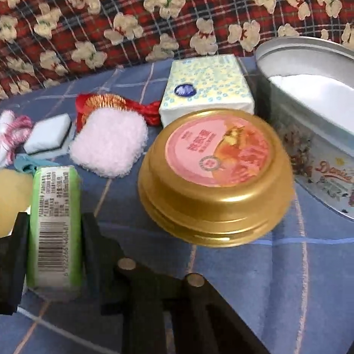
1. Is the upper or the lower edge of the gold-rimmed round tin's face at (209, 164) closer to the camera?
lower
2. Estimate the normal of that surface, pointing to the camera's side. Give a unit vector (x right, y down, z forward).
[-0.10, -0.70, -0.70]
